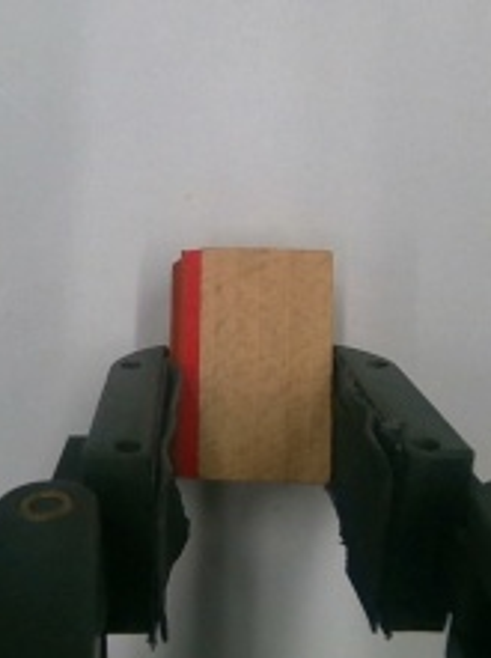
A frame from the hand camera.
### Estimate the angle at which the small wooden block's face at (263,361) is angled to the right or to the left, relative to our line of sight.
right by 10 degrees

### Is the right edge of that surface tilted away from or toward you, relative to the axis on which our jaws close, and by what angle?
away by 4 degrees

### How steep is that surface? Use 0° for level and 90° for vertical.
12 degrees

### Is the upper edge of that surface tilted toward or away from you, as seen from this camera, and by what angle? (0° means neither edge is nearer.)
toward by 7 degrees

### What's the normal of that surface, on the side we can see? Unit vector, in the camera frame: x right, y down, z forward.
x=0.15, y=0.06, z=-0.99

